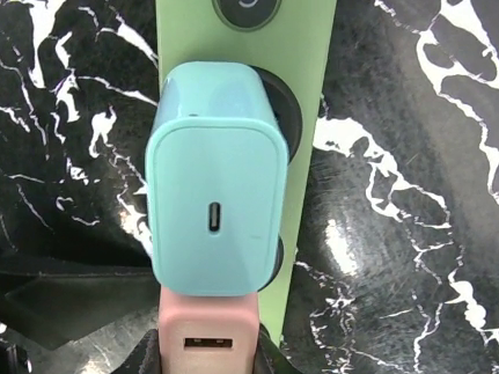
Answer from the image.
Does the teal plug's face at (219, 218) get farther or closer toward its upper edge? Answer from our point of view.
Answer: closer
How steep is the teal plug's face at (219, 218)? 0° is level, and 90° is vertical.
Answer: 10 deg
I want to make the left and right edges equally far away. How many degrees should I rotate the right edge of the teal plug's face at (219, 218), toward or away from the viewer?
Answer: turn it toward the viewer by 1 deg
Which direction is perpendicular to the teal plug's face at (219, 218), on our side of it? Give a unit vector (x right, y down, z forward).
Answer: x=0.07, y=0.36, z=-0.93
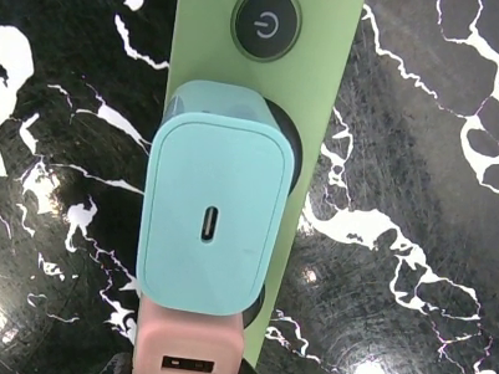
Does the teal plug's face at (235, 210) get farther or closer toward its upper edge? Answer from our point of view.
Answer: closer
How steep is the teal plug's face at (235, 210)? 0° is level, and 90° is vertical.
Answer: 6 deg
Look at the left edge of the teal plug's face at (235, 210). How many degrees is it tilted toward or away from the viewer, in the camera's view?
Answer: toward the viewer by 5 deg
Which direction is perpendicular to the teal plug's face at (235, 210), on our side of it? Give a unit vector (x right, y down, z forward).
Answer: x=0.11, y=0.23, z=-0.97
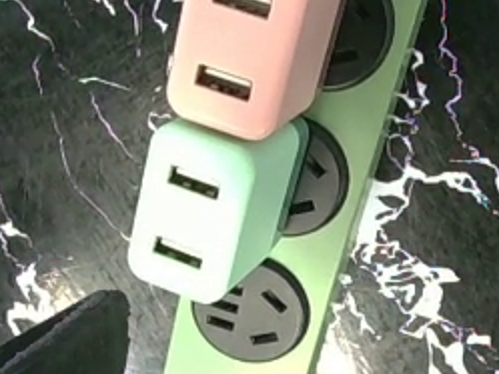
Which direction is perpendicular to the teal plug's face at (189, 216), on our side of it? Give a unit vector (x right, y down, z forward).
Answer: x=-0.34, y=0.27, z=-0.90
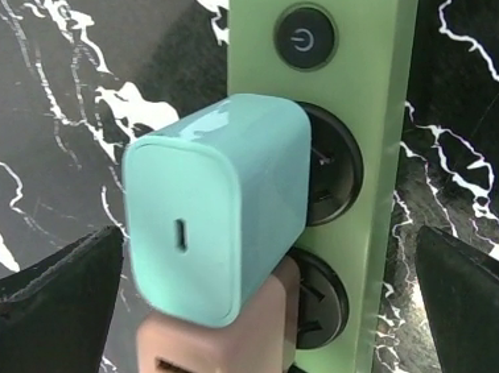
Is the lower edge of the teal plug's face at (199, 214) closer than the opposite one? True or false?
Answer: false
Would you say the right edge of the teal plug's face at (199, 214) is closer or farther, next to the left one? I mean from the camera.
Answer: closer
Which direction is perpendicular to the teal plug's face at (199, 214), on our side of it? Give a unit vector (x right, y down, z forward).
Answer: x=-0.42, y=0.36, z=-0.83
